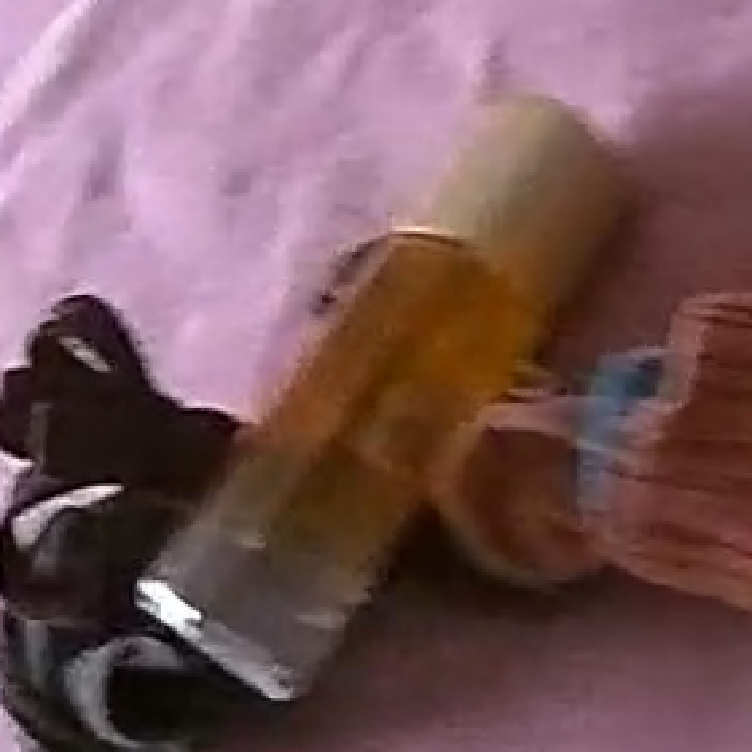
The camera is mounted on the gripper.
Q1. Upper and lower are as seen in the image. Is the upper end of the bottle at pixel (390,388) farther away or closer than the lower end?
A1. farther away

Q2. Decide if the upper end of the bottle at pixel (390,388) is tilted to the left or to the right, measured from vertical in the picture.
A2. to the right

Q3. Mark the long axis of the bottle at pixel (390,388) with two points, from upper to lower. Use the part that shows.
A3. (581,121) and (211,663)

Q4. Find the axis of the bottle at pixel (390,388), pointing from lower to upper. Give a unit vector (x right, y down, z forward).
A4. [0.56, -0.81, 0.16]

